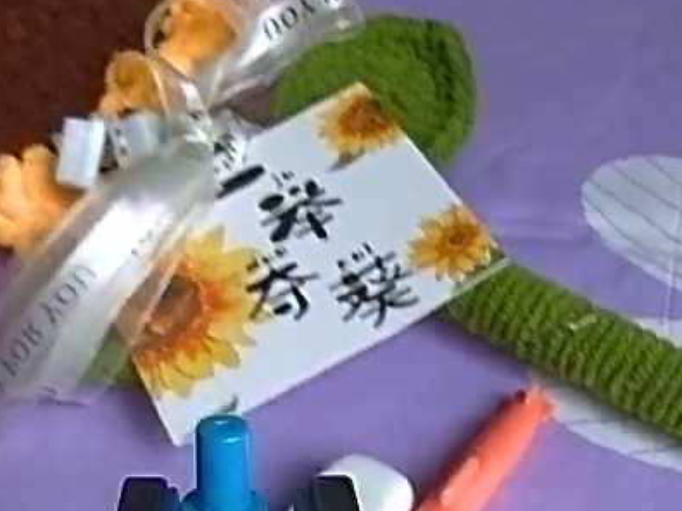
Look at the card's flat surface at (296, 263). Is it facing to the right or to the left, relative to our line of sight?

To the left.

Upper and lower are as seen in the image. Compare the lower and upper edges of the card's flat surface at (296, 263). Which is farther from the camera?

The upper edge.

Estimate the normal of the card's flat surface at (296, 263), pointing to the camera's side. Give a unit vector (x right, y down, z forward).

(-0.15, -0.56, -0.81)

